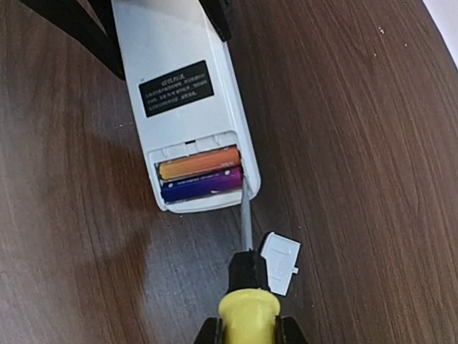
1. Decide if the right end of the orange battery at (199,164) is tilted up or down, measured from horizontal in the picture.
Up.
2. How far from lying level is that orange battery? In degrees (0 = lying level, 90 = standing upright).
40 degrees.
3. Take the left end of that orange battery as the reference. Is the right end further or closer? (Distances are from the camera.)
Closer.
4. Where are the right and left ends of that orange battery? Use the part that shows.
(239,155) and (159,173)
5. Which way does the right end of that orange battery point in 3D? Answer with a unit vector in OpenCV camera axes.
x=0.92, y=-0.20, z=-0.33
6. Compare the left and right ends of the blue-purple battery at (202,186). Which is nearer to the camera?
The right end.
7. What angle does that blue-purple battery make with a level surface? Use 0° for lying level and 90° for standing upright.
40 degrees.
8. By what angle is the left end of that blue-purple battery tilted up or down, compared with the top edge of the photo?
13 degrees down.
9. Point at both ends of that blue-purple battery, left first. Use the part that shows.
(162,195) and (242,176)
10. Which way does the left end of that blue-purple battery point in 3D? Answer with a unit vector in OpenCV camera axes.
x=-0.92, y=0.23, z=0.33
